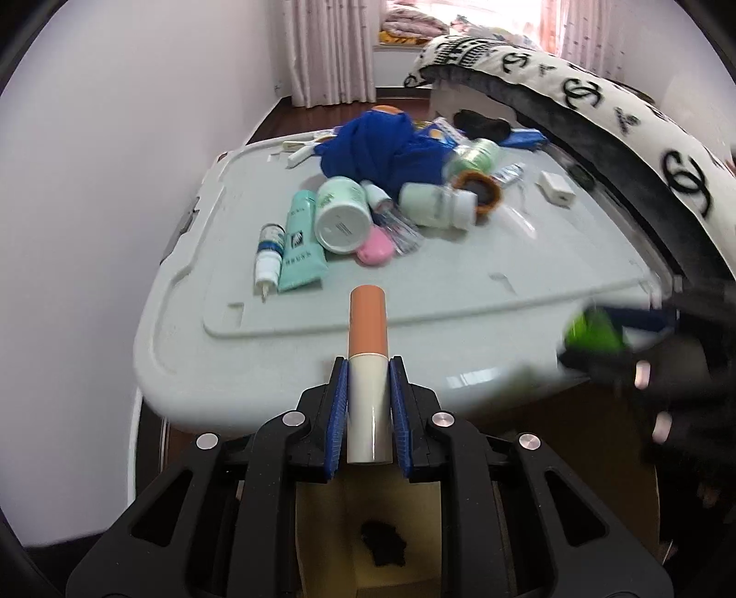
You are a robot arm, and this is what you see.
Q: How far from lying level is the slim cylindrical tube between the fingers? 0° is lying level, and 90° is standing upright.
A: 1 degree
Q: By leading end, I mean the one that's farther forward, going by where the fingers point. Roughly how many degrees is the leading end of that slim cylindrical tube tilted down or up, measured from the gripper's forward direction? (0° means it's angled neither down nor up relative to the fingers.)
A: 40 degrees up
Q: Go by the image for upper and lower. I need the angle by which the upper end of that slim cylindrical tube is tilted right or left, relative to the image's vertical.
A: 1 degree left
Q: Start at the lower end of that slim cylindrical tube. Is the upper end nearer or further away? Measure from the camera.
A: further away
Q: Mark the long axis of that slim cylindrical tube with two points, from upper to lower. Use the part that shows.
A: (x=366, y=285) and (x=370, y=464)
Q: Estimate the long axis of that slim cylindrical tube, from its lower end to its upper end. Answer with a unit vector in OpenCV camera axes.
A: [-0.02, -0.82, 0.57]
